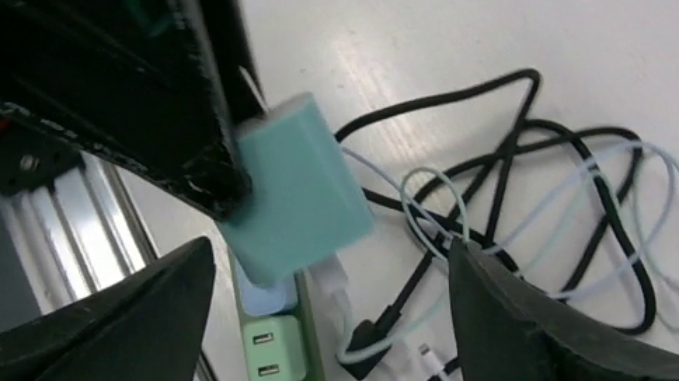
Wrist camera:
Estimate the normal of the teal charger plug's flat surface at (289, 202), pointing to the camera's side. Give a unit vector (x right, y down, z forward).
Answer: [0.07, 0.23, -0.97]
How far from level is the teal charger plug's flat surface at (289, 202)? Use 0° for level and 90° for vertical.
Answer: 27°
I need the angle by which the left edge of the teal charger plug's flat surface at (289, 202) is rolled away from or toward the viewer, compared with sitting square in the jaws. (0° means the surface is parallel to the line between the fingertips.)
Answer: toward by 6°
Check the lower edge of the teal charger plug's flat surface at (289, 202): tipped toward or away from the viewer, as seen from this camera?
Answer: away
